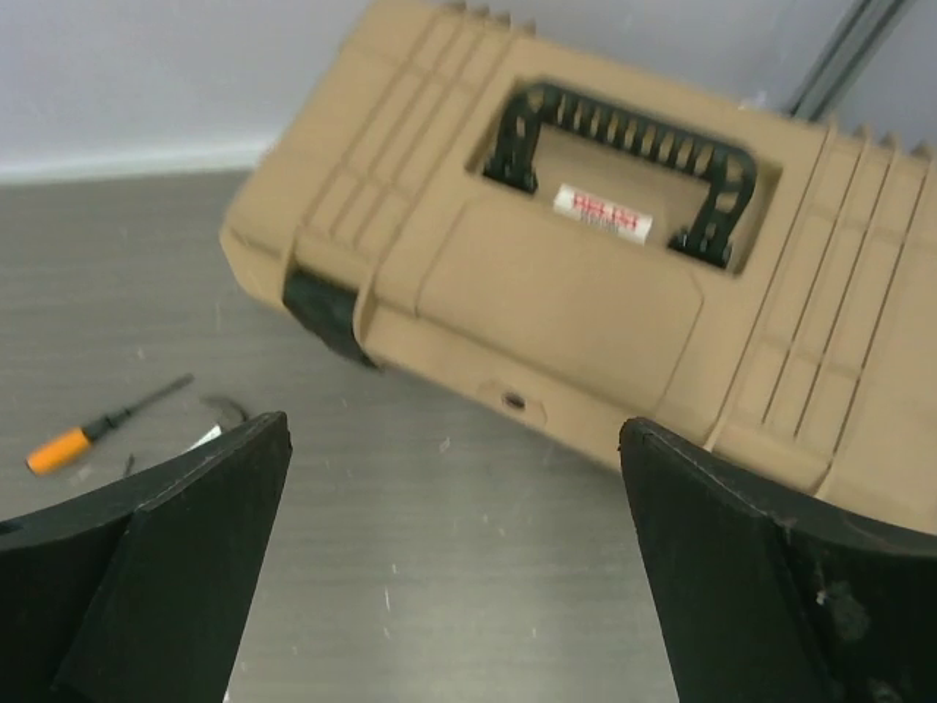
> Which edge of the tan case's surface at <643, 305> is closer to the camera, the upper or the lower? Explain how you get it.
Normal (right, down, forward): (-0.08, -0.30, -0.95)
Result: Lower.
